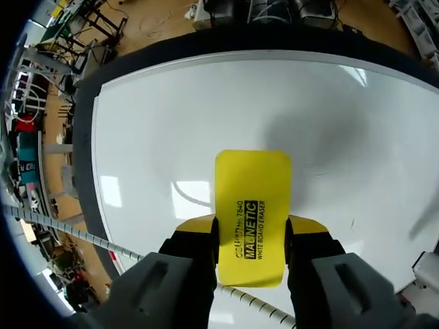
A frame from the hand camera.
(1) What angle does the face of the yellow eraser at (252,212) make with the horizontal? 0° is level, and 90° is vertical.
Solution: 12 degrees
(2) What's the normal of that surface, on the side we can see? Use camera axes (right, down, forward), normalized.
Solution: [-0.15, -0.09, -0.98]
